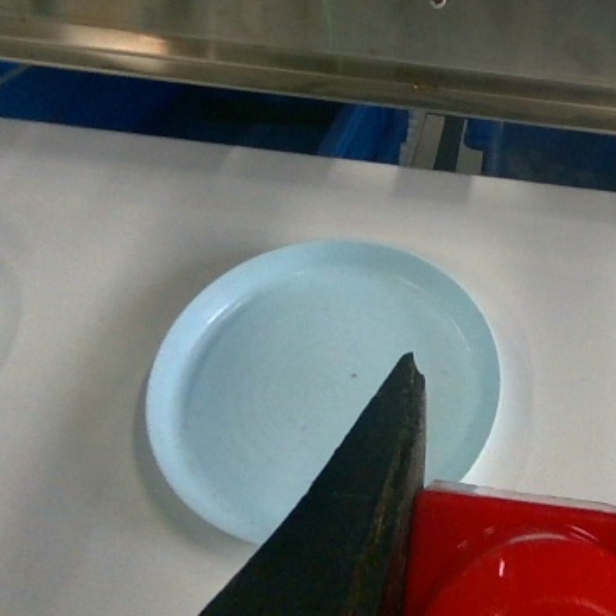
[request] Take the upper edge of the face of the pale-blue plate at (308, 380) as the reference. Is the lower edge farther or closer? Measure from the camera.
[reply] Closer
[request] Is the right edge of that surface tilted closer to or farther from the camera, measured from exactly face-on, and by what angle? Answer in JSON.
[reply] {"direction": "closer", "degrees": 6}
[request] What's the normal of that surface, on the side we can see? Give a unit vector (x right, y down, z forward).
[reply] (-0.08, -0.58, -0.81)
